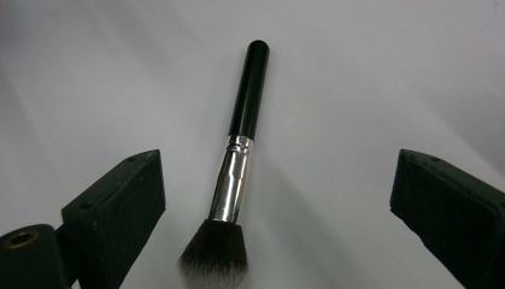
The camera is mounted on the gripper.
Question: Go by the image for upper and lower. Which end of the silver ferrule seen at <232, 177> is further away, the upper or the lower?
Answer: The upper end

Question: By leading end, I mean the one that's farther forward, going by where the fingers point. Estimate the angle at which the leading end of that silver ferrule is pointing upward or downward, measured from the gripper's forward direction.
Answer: Upward by 48°

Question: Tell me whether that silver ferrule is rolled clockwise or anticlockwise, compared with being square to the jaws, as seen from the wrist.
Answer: Clockwise

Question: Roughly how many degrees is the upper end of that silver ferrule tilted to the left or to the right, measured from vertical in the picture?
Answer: To the right by 12°

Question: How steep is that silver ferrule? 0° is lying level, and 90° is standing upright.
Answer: 2°

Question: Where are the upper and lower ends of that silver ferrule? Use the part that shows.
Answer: <241, 135> and <223, 221>

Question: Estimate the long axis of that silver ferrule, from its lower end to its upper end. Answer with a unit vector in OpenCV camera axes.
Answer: [0.17, -0.90, 0.40]

